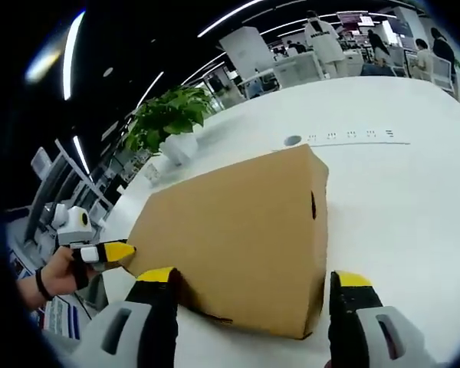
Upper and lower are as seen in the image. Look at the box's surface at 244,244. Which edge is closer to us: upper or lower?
the lower edge
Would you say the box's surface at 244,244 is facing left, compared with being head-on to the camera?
yes
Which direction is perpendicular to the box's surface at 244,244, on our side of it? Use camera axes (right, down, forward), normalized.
[-0.53, -0.67, -0.52]
